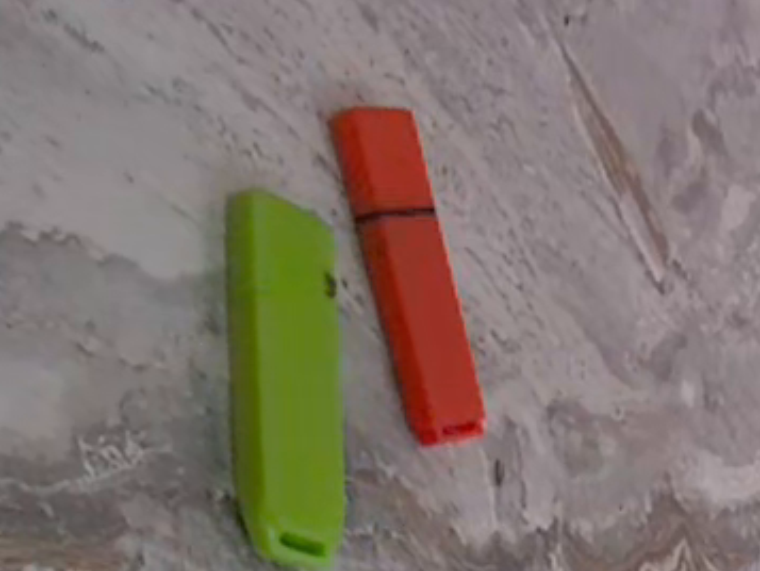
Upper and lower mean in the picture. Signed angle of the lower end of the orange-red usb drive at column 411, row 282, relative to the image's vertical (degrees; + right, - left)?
14
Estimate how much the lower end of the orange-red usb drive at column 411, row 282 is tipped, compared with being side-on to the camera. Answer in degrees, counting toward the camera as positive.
5
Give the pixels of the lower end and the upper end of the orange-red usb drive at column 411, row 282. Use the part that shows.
column 452, row 441 and column 367, row 106
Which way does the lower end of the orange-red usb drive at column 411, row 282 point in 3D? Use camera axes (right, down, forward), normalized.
x=0.23, y=0.97, z=-0.09
